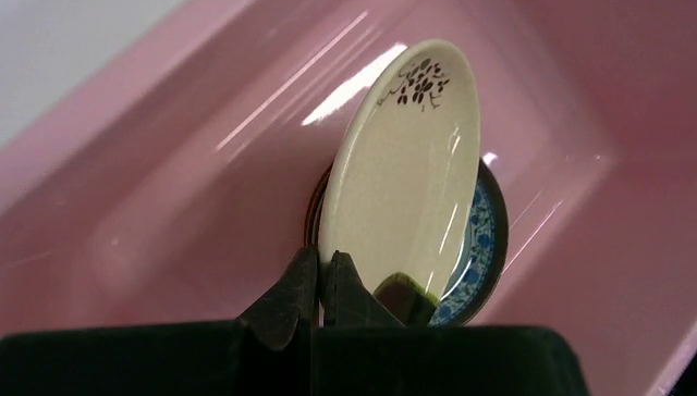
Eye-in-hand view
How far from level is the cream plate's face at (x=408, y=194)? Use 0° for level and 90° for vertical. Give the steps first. Normal (right, down, forward): [0.59, 0.21, -0.78]
Up: [0.31, 0.03, -0.95]
Result: 22°
